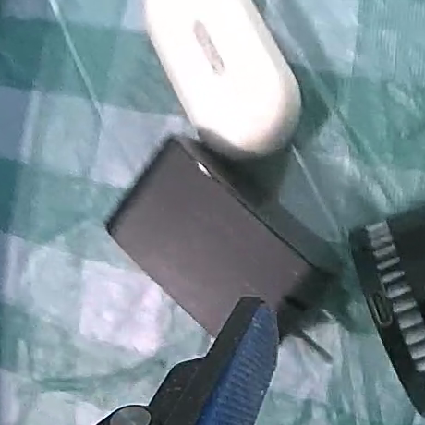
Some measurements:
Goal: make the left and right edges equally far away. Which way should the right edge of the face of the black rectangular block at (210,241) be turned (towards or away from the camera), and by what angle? turn it 21 deg away from the camera
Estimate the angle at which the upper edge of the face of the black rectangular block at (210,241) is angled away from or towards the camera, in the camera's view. 3 deg towards the camera
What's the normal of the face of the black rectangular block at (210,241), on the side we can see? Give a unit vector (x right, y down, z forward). [-0.35, -0.01, -0.94]
